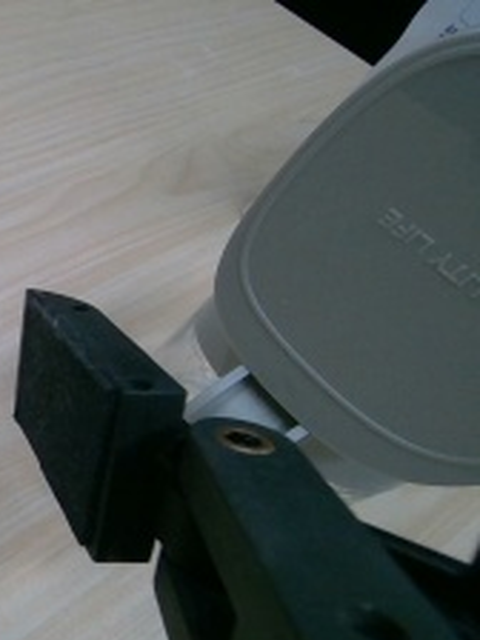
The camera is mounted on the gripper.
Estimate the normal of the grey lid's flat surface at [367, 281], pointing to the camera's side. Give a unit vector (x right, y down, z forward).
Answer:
(-0.51, 0.31, -0.80)
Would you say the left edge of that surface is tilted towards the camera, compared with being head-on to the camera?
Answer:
no
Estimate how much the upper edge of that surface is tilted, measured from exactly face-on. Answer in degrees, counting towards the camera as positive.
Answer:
18
